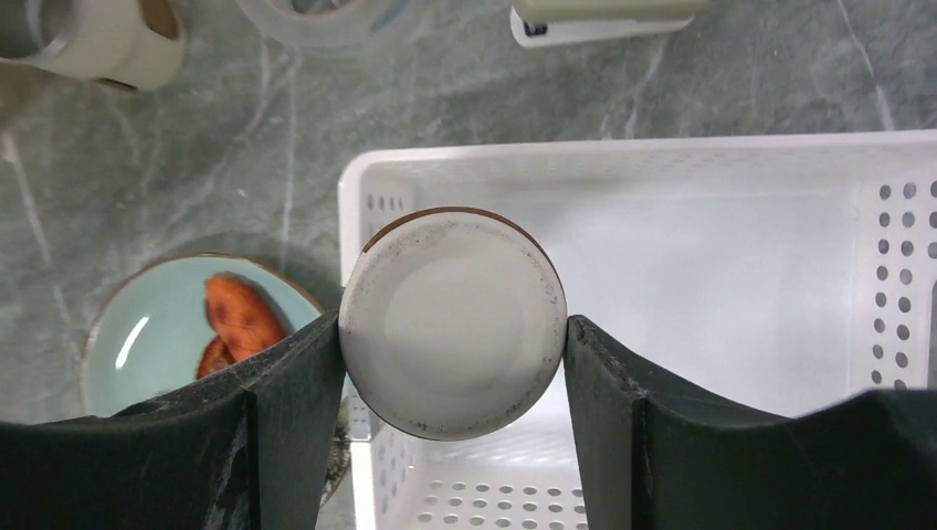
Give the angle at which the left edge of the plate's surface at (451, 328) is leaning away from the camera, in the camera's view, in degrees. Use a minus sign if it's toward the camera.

2

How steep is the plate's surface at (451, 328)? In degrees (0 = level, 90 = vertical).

8°

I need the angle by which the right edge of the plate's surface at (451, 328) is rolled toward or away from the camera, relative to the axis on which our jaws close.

2° away

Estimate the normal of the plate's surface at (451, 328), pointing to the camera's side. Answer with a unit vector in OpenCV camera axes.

x=0.01, y=0.07, z=-1.00

